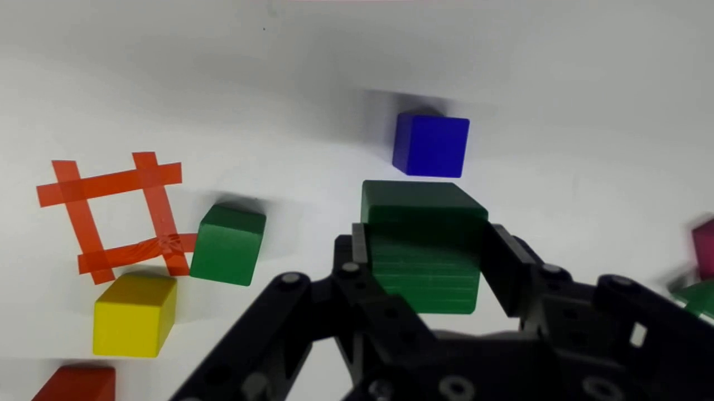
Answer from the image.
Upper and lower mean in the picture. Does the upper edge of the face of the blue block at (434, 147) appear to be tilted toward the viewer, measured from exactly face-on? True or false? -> true
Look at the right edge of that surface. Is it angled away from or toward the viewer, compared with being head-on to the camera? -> away from the viewer
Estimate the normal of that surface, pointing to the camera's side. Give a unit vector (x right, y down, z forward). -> [0.12, 0.26, -0.96]
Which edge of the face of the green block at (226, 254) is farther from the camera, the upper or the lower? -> the lower edge
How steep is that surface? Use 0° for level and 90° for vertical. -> 1 degree
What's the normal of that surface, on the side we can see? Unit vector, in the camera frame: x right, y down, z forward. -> [0.16, 0.25, -0.96]
